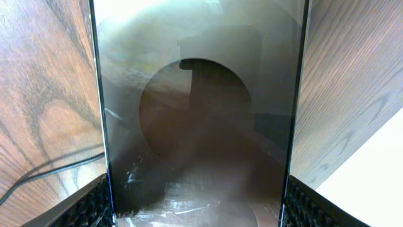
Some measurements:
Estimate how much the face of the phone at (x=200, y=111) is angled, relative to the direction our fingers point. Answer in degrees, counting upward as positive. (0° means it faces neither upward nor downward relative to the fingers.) 14
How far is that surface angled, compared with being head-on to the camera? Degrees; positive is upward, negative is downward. -12
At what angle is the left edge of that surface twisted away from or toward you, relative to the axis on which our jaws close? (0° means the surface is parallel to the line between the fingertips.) 2 degrees away from me
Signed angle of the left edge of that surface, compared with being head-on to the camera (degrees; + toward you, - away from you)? -3
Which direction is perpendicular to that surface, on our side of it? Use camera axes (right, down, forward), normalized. (-0.05, 0.21, -0.98)
